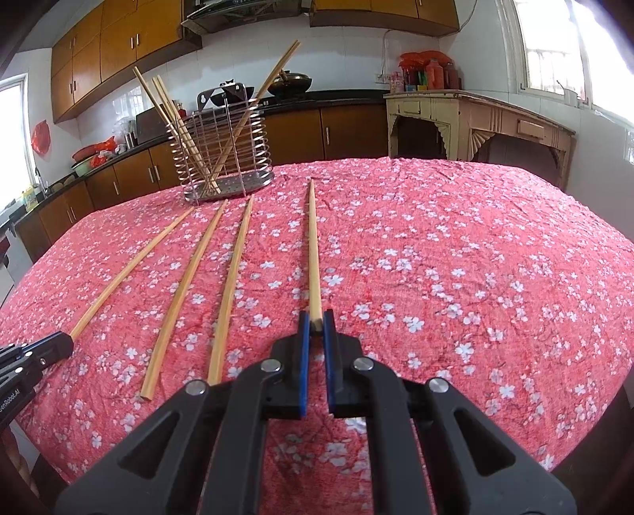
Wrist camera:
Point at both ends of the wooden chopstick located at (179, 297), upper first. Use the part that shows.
(226, 200) and (146, 399)
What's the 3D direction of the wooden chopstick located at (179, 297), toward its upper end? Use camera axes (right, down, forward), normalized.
[-0.12, -0.57, 0.82]
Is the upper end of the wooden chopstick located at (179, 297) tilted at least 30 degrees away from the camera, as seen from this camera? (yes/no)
Yes
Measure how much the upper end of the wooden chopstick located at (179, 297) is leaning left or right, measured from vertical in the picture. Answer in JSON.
{"direction": "right", "degrees": 22}
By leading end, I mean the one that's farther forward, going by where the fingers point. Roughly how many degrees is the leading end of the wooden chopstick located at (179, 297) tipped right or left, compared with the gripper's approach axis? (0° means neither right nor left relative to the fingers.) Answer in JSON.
{"direction": "left", "degrees": 7}
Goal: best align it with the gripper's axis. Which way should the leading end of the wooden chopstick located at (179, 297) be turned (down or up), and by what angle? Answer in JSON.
{"turn": "down", "degrees": 20}
